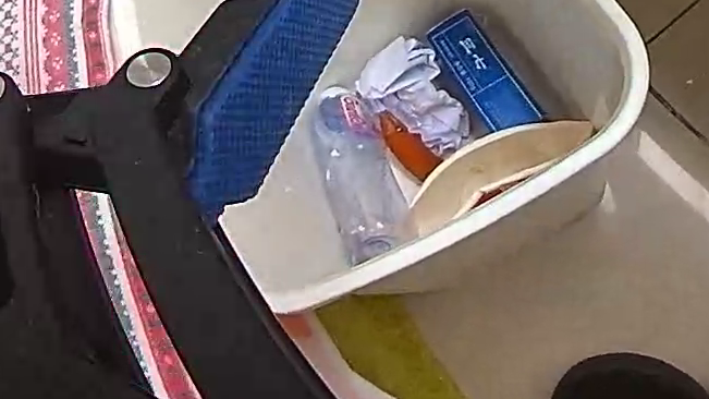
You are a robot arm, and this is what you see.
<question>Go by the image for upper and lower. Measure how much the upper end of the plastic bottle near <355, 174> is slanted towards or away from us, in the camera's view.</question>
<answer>away by 45 degrees</answer>
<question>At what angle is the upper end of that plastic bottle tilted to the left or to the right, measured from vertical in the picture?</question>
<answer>left by 17 degrees</answer>
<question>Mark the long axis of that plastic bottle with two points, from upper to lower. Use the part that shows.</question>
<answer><332, 86> and <384, 260></answer>
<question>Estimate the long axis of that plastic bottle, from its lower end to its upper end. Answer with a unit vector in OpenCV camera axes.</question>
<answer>x=-0.16, y=-0.72, z=0.68</answer>
